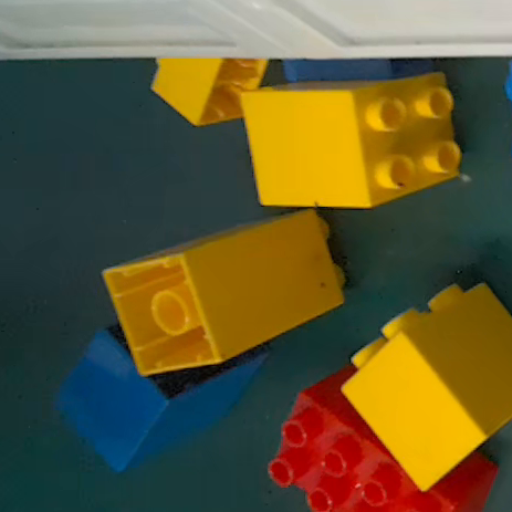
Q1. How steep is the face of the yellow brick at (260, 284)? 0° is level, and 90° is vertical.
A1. 87 degrees

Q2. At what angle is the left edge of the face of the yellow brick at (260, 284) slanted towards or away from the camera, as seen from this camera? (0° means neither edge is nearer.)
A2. 32 degrees towards

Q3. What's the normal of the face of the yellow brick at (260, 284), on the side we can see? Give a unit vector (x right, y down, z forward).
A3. x=0.52, y=-0.09, z=-0.85

